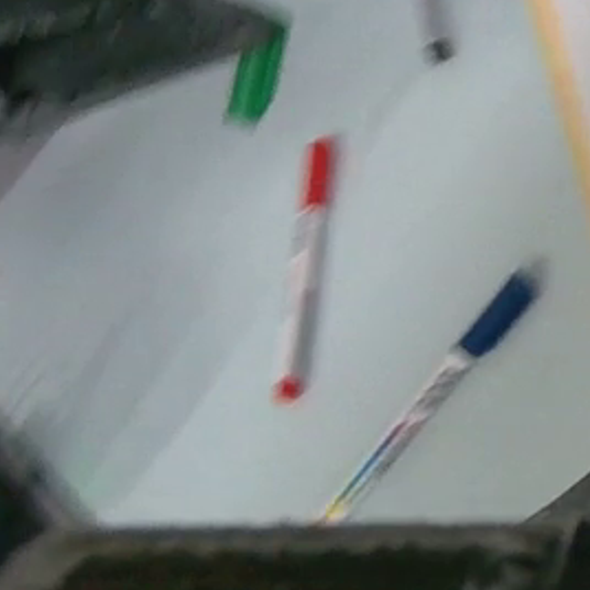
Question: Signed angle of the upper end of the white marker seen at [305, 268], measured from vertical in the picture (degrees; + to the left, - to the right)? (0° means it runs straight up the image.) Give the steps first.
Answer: Ends: upper [321, 136]; lower [290, 402]
Result: -7

